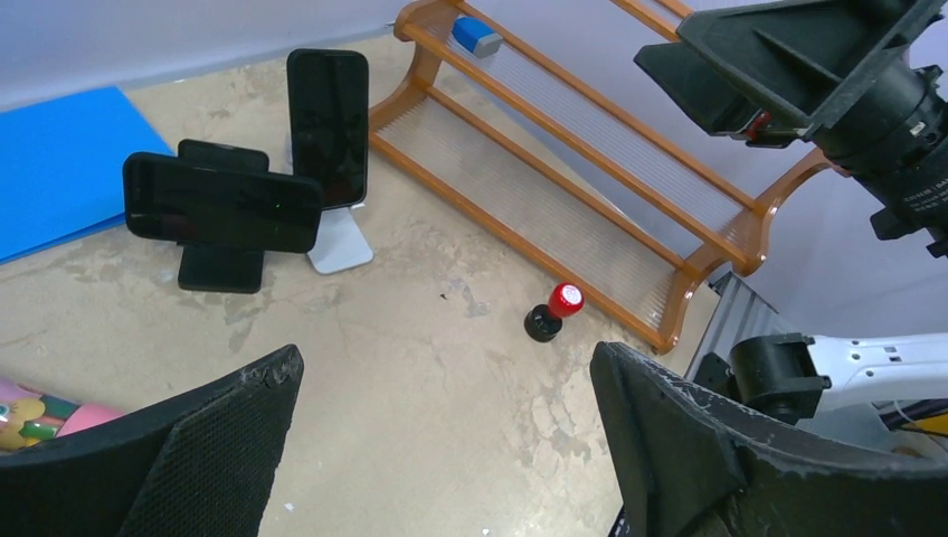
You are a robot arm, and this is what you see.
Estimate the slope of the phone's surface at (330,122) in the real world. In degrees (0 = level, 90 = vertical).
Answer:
65°
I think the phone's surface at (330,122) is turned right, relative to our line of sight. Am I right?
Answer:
yes
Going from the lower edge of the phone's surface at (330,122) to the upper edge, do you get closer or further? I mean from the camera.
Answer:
closer
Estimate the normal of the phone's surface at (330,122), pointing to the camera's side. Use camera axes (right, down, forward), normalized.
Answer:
[0.61, 0.47, -0.64]
